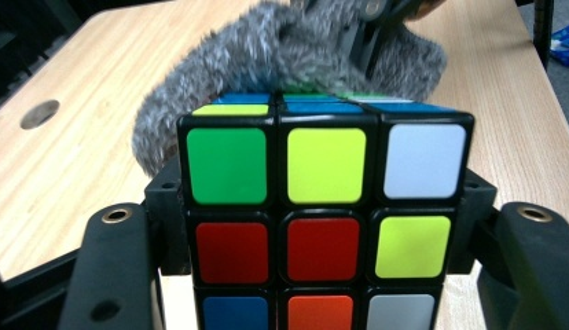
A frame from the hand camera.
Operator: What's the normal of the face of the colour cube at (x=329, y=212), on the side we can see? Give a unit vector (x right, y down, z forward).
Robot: x=0.00, y=0.33, z=-0.94
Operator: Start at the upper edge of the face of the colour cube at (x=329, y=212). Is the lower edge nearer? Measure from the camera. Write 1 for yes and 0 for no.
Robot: 0
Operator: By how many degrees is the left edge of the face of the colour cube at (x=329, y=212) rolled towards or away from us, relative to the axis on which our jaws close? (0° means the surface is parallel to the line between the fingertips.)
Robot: 0°
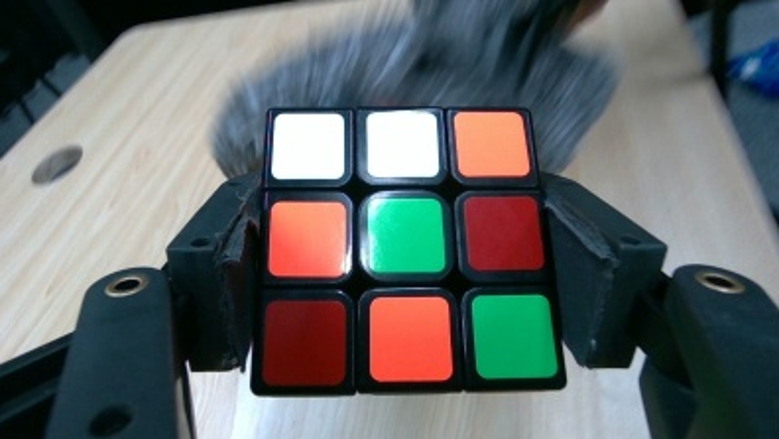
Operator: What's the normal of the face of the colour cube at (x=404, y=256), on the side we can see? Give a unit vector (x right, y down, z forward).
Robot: x=0.03, y=-0.31, z=-0.95
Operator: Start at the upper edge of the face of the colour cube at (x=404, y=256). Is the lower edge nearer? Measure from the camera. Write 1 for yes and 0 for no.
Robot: 1
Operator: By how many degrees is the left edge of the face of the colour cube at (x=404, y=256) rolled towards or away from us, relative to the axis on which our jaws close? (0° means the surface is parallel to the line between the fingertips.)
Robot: 1° away from us
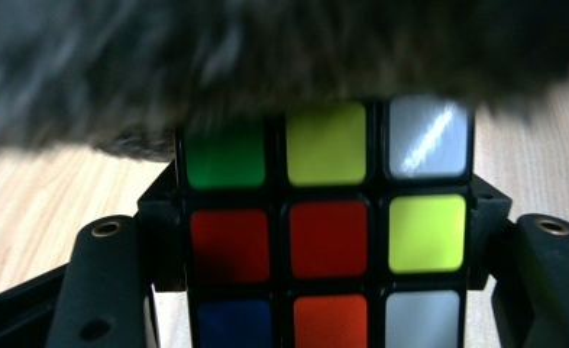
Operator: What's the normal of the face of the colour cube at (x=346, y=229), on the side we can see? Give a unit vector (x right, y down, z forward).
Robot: x=-0.05, y=0.13, z=-0.99
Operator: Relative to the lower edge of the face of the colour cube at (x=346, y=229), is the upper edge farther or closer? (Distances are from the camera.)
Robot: Closer
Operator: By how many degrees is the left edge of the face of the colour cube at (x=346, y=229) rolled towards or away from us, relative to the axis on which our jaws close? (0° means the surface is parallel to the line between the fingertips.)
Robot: 2° away from us
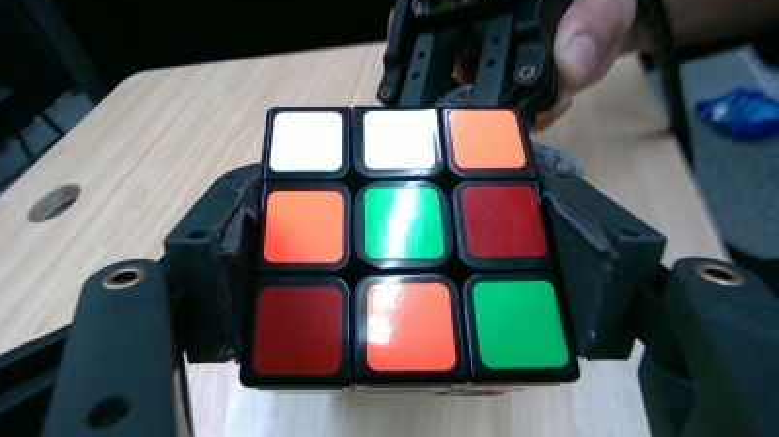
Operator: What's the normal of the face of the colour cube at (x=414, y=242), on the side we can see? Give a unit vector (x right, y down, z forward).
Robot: x=0.05, y=-0.42, z=-0.91
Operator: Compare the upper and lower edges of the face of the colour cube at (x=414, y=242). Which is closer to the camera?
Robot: The lower edge
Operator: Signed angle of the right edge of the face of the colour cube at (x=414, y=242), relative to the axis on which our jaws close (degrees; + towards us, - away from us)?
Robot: 0
